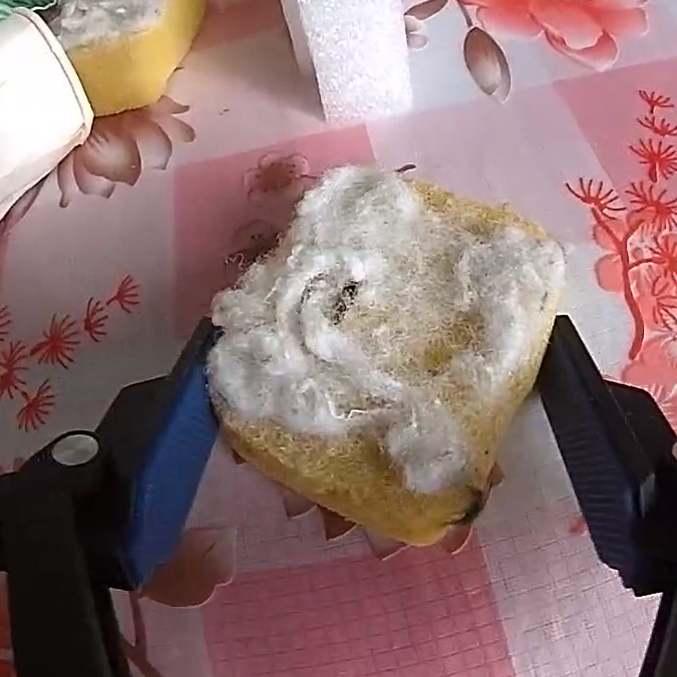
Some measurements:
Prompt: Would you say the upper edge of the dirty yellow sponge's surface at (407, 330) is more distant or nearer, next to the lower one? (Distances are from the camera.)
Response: more distant

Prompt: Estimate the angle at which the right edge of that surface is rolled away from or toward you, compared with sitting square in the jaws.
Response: toward me by 2 degrees

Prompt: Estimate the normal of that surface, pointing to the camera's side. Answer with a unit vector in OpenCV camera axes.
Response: x=-0.10, y=-0.37, z=-0.92

